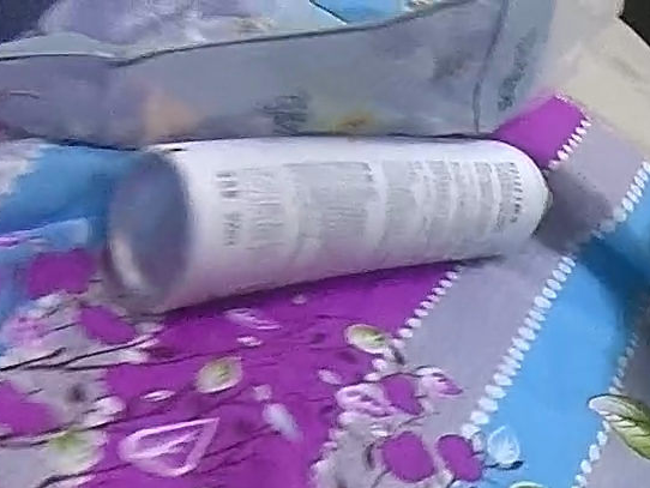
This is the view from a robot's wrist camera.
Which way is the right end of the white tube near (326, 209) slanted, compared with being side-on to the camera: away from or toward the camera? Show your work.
Ends: right (548, 206); left (107, 237)
Axis, left to right (right, down, forward): (0.75, -0.05, 0.66)
Result: away from the camera
